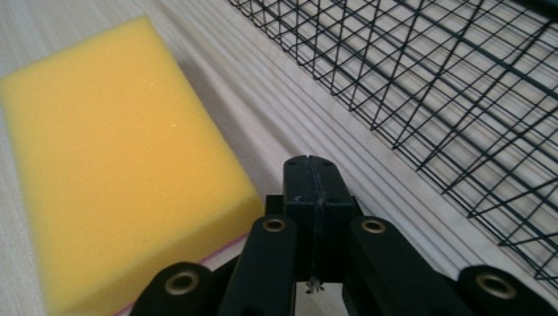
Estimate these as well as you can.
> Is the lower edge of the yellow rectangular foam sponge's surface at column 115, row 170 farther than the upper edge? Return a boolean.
False
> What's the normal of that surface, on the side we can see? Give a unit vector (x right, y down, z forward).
(-0.06, -0.42, -0.90)
